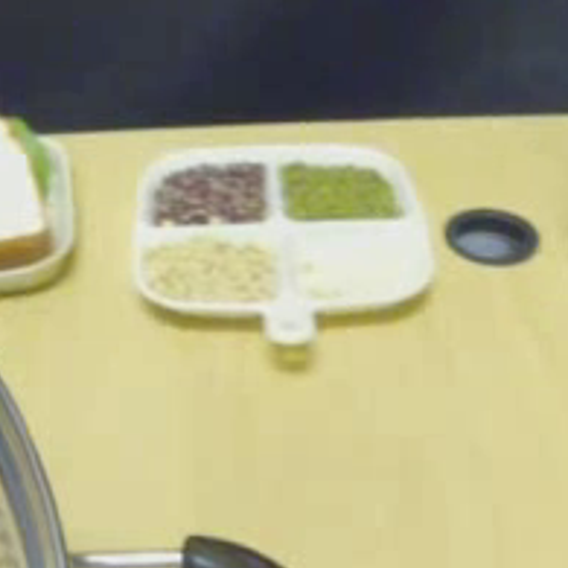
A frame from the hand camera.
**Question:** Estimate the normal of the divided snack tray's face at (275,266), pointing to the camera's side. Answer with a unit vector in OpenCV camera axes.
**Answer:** [-0.01, -0.74, -0.67]

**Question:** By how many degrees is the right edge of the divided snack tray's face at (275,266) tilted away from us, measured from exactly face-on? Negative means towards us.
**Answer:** -1

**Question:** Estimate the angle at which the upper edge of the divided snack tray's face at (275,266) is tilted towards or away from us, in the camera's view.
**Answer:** Away from us by 49 degrees

